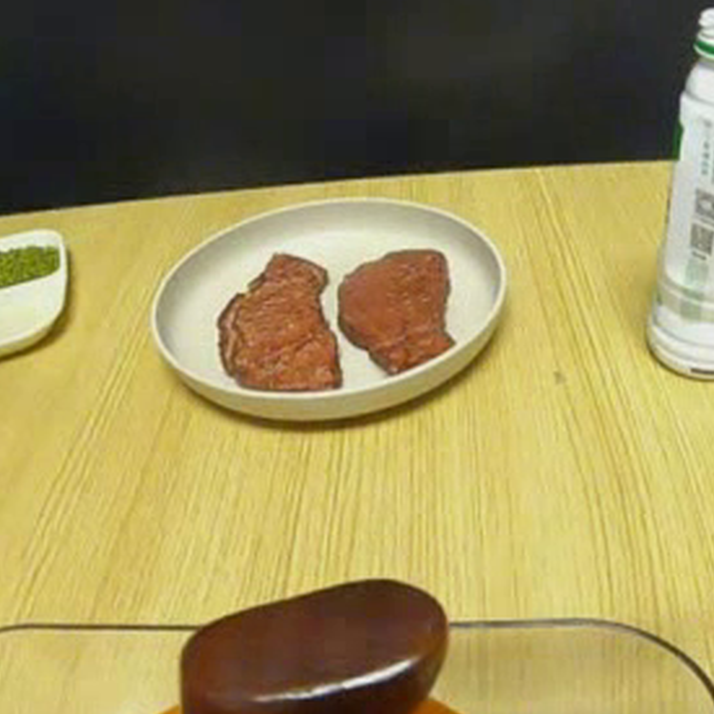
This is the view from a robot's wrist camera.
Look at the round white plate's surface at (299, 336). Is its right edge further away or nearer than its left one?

Nearer.

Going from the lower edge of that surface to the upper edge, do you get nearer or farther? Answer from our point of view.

Farther.

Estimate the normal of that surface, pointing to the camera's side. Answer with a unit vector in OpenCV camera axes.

[-0.16, -0.76, -0.63]

